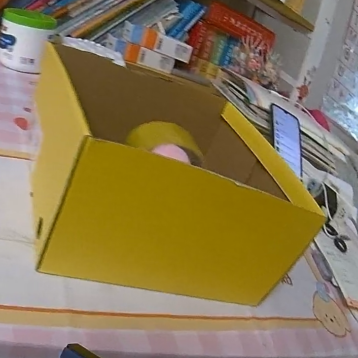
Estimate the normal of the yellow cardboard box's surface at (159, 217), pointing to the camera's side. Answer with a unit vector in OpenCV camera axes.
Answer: [0.31, 0.59, -0.75]
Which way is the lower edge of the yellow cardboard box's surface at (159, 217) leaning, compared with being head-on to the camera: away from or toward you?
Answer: away
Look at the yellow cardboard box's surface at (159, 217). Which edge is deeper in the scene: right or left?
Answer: right
